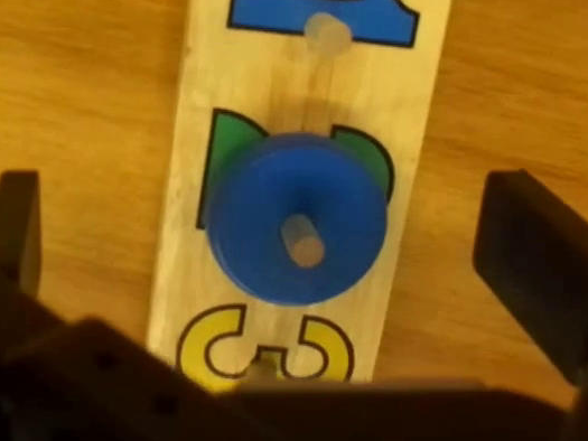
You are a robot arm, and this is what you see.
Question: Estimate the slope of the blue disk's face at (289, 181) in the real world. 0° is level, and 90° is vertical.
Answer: 4 deg.

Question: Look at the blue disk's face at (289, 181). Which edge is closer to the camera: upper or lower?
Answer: The upper edge.

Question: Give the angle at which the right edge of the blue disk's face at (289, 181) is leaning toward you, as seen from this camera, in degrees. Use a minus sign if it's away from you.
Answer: -7

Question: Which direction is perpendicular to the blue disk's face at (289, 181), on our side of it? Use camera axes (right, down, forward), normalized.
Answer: x=0.12, y=0.33, z=-0.94

